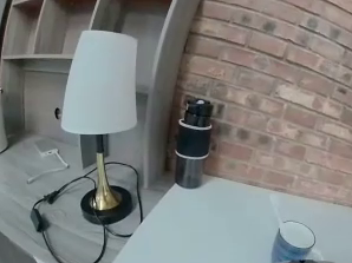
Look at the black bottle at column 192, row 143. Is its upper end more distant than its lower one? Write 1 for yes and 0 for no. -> 0
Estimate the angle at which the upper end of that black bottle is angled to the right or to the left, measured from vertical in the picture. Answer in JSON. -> {"direction": "right", "degrees": 9}
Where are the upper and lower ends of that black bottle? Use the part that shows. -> column 201, row 98 and column 187, row 188
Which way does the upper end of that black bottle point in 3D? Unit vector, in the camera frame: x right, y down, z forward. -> (0.14, -0.96, -0.23)
